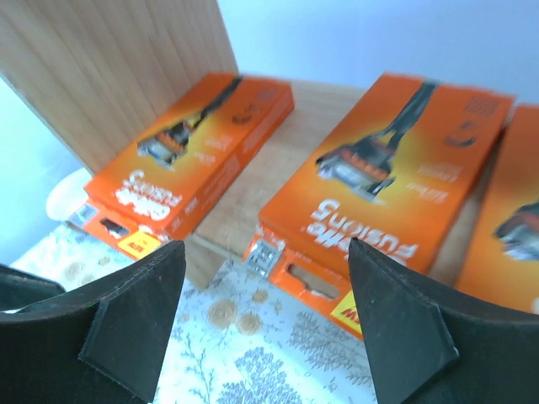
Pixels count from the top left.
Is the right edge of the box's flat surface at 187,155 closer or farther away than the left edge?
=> Closer
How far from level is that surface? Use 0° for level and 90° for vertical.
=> 0°
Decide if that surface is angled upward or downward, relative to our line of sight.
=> Up
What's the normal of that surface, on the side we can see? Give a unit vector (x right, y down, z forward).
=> (-0.21, -0.62, -0.76)
